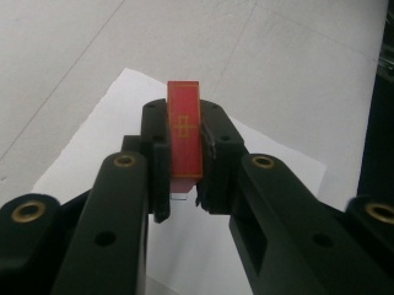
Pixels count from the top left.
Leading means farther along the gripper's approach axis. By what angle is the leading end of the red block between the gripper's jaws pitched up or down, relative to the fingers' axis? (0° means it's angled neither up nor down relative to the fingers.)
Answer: Up by 62 degrees
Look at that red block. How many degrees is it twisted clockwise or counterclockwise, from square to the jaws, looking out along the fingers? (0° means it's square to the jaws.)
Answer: Counterclockwise by 3 degrees
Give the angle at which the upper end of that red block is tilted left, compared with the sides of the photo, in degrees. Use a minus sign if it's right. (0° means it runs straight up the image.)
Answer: 4
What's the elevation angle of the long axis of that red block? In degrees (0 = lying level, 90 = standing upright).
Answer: 11 degrees
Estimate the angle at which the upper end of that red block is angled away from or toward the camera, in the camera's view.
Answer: Away from the camera by 13 degrees
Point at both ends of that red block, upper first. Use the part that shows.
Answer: (181, 80) and (189, 192)
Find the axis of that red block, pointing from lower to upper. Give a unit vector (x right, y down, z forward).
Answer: x=-0.07, y=-0.98, z=0.17
